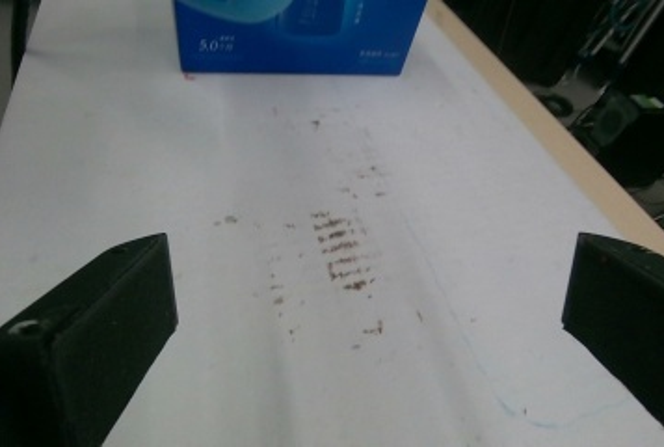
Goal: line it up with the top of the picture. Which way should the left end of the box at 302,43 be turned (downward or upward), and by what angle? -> 0 degrees
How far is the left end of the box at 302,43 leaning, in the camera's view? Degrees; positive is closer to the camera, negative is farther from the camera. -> 15
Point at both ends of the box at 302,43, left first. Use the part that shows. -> 178,43 and 421,44
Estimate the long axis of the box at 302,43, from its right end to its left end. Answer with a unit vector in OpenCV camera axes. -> (-0.95, 0.12, -0.28)
